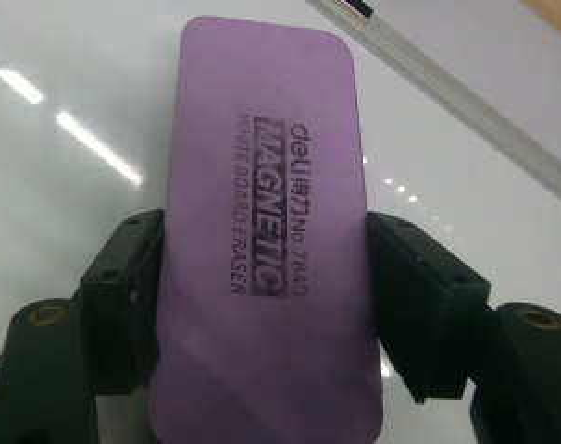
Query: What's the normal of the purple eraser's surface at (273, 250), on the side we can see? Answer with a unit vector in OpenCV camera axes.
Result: x=0.21, y=-0.26, z=-0.94
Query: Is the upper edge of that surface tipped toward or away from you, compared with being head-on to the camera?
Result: away from me
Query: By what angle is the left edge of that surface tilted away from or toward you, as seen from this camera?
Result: toward me by 11°
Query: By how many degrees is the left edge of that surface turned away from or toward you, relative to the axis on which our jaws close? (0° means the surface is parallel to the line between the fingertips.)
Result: toward me by 4°
